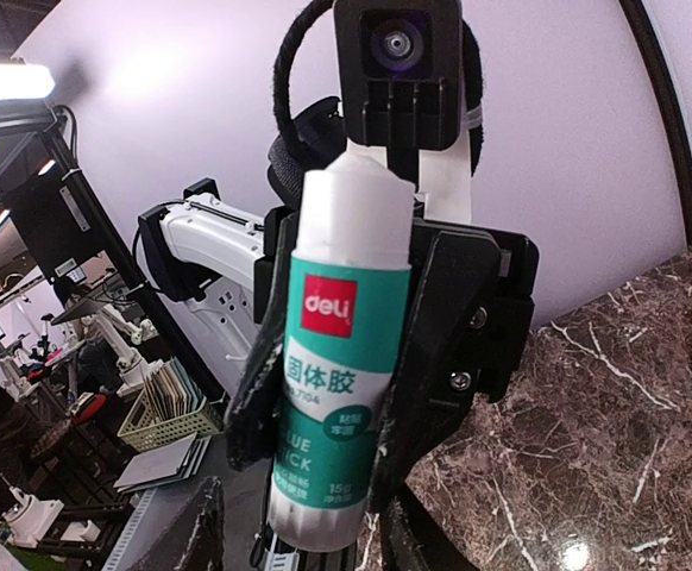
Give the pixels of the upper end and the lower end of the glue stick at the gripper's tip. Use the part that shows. (362,153) and (307,551)
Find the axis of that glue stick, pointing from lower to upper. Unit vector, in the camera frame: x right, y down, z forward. (0.12, -0.99, -0.12)
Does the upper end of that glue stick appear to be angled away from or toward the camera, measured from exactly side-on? toward
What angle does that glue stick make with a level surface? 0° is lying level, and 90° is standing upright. 54 degrees
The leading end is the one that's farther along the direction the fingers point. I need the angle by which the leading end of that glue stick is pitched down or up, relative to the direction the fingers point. up by 72 degrees
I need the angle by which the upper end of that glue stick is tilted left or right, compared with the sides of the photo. right by 8 degrees
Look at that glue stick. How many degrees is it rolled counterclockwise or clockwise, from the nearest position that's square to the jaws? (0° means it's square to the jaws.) clockwise by 7 degrees
